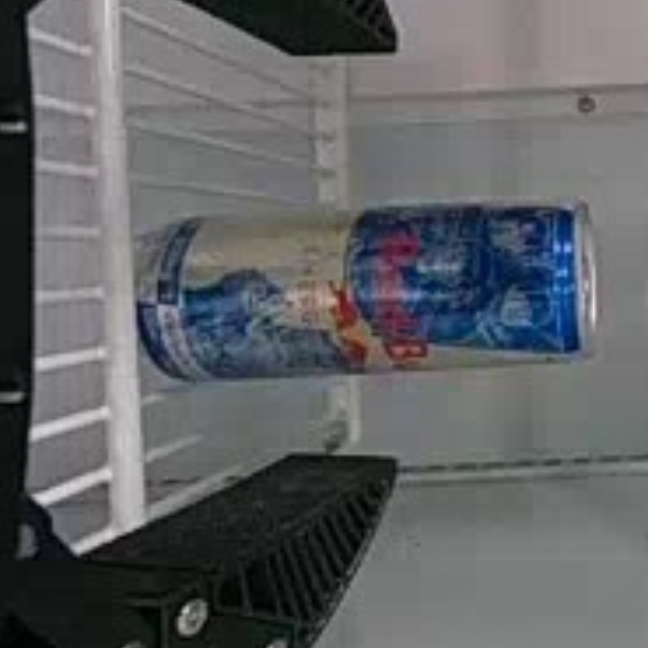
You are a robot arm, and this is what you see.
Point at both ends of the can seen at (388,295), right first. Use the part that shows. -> (594,279) and (140,315)
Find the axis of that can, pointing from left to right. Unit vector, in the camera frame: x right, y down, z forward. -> (0.91, -0.06, -0.41)
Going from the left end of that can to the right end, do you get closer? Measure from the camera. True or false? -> true
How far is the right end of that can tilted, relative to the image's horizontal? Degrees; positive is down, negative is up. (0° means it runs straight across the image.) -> -5
